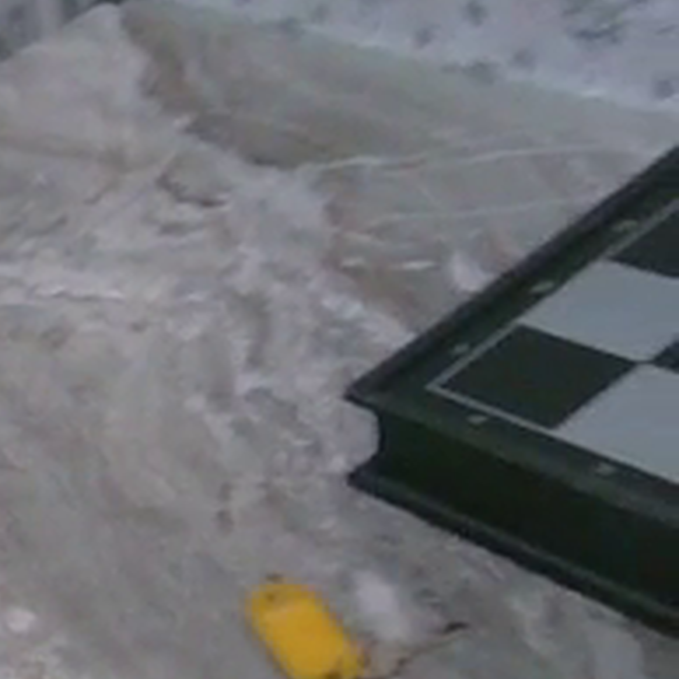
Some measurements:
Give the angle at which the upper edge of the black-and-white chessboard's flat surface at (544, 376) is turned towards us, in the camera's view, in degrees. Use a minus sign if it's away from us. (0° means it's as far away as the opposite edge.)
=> -50
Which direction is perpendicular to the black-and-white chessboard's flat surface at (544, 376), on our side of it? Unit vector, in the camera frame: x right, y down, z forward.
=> (-0.05, -0.79, -0.62)
